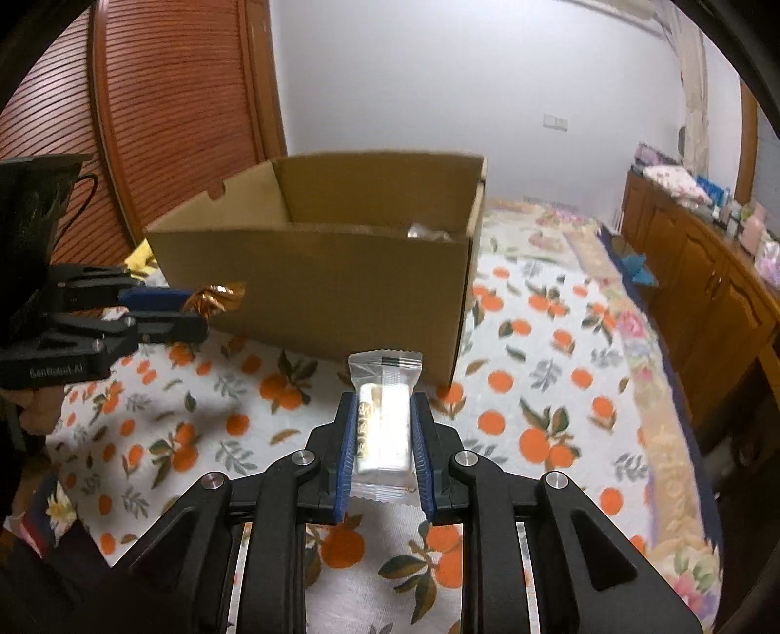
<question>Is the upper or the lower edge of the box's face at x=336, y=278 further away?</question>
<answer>the lower edge</answer>
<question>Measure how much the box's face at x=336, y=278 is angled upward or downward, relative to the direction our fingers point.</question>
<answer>31 degrees downward</answer>
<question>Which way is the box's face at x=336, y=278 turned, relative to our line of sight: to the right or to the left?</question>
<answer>to the left</answer>
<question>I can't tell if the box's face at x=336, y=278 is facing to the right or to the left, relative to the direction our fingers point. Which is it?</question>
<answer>to the left</answer>
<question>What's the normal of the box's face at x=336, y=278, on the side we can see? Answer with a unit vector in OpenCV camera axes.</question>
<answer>x=-0.31, y=0.67, z=-0.68</answer>
